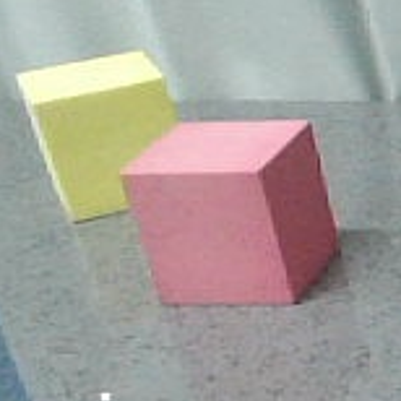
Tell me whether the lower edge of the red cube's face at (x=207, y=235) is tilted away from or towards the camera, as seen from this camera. away
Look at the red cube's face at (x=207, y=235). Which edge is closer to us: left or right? right
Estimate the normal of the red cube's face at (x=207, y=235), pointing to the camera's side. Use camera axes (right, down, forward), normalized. (-0.40, 0.40, -0.83)
